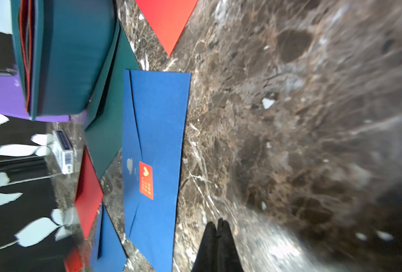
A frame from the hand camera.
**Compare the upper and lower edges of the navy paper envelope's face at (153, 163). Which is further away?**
The lower edge.

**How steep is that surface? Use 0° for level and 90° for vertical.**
0°.

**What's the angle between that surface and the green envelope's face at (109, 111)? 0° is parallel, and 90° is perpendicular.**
0°.

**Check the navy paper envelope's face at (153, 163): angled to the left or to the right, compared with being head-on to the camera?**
To the left.

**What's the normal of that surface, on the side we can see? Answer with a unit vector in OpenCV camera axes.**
(-0.65, 0.09, -0.76)

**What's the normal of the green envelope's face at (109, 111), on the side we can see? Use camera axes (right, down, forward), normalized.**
(-0.65, 0.10, -0.76)

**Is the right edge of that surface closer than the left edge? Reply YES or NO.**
YES

